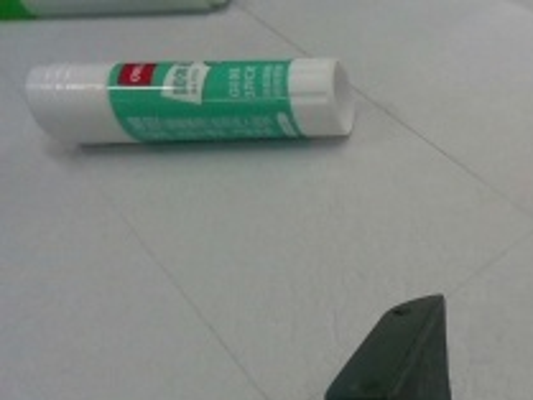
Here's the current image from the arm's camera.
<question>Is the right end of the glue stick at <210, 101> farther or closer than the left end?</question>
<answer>closer</answer>
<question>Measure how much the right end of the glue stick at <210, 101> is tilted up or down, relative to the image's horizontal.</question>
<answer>0°</answer>
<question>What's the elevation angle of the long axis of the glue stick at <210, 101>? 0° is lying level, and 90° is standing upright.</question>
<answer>1°</answer>
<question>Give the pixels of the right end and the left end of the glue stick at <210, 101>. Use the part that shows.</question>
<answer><352, 101> and <28, 101></answer>
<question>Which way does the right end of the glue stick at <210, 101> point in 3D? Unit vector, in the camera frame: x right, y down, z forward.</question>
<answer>[0.93, -0.05, -0.37]</answer>
